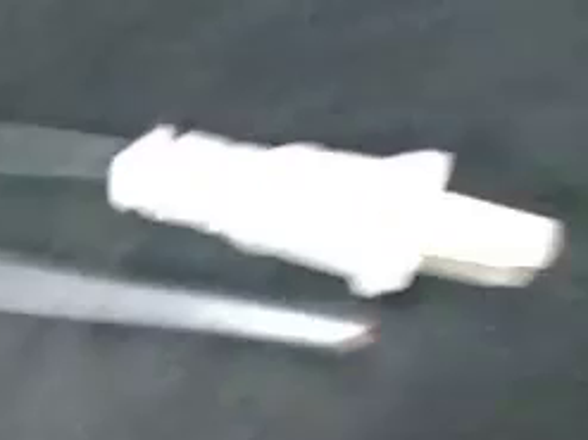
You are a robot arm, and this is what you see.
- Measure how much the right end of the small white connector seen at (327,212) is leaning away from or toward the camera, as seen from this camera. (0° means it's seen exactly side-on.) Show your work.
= Ends: right (555,260); left (108,165)
Axis, left to right (right, down, forward): [0.97, 0.22, 0.09]
Result: away by 7°
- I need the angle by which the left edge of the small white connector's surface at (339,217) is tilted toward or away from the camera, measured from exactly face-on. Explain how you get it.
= Normal (right, down, forward): [0.04, 0.25, -0.97]
Result: toward by 4°
